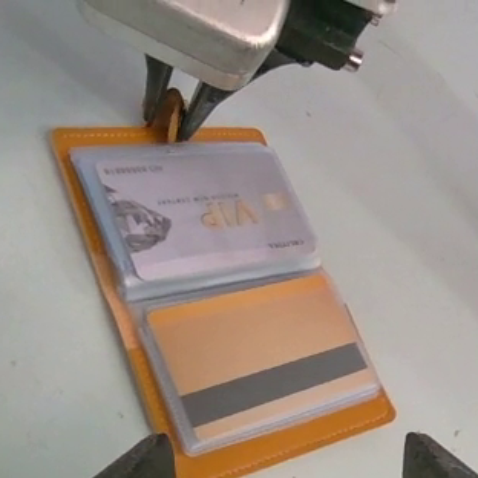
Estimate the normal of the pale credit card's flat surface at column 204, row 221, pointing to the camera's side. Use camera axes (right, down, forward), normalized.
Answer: x=0.39, y=-0.52, z=-0.76
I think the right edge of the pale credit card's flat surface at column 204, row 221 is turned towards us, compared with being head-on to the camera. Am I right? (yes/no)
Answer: no
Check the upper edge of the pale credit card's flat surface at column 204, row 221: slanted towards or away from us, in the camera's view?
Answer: away from us
